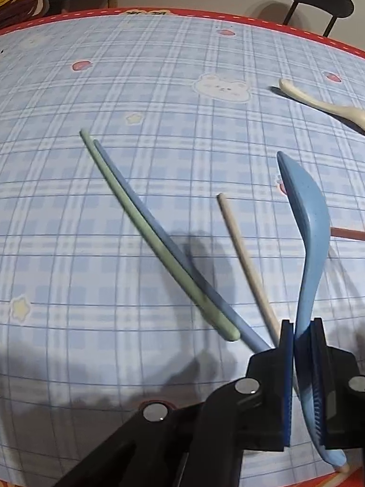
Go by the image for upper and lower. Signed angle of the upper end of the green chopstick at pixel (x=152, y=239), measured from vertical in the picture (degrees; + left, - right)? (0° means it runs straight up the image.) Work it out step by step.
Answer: Ends: upper (x=80, y=129); lower (x=237, y=340)
Result: 36
